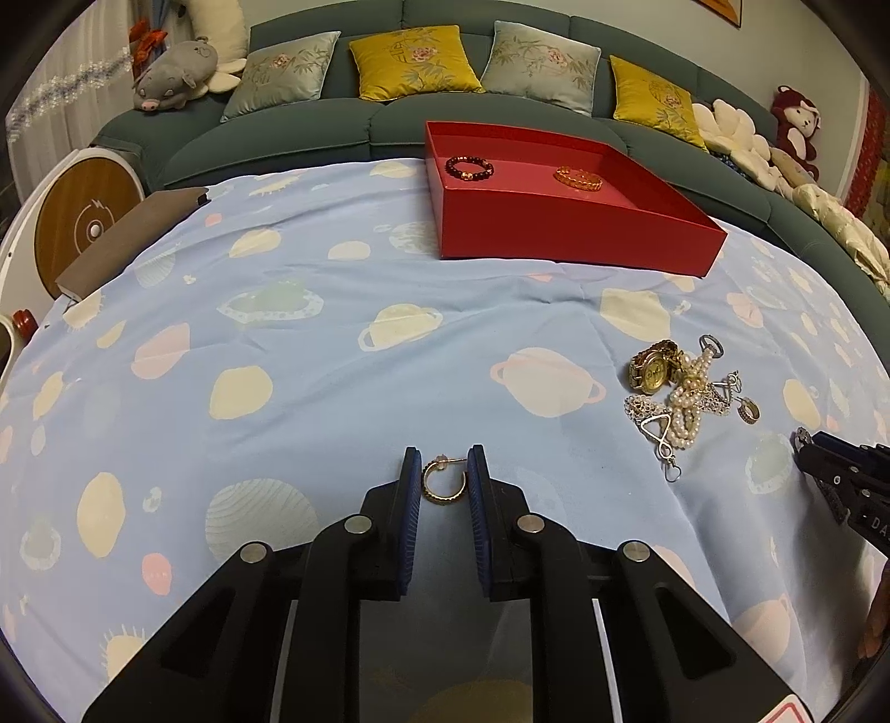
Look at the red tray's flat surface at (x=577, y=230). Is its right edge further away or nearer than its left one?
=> further away
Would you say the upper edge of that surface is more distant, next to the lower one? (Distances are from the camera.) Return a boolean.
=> false
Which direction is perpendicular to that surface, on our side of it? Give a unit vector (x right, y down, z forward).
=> x=0.09, y=0.78, z=-0.62
